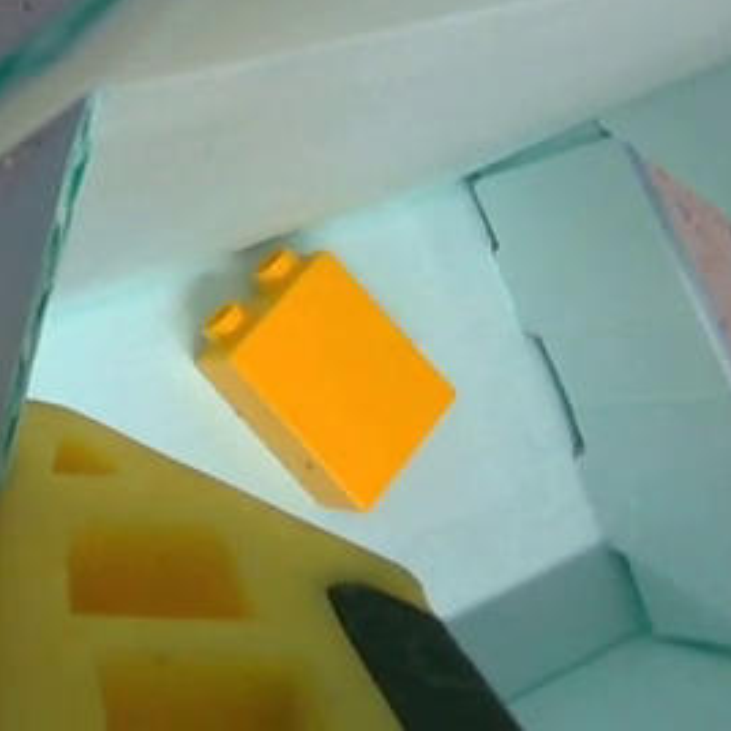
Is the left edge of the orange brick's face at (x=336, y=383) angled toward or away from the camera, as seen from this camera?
toward
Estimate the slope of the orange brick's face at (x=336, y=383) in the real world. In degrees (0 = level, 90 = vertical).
5 deg
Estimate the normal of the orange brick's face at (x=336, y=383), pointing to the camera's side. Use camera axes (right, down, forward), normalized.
x=0.56, y=-0.06, z=-0.83
